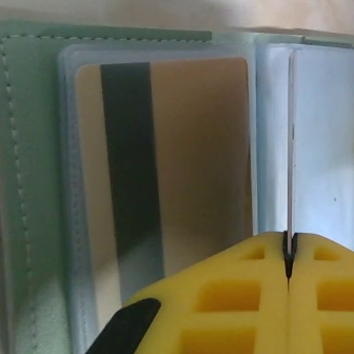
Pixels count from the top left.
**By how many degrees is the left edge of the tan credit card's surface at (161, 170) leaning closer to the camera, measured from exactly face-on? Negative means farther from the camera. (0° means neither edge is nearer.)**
34

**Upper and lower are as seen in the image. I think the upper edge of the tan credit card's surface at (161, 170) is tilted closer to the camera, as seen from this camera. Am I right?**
Yes

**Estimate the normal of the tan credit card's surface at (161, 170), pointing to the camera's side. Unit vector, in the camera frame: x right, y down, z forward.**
(0.58, 0.19, -0.79)

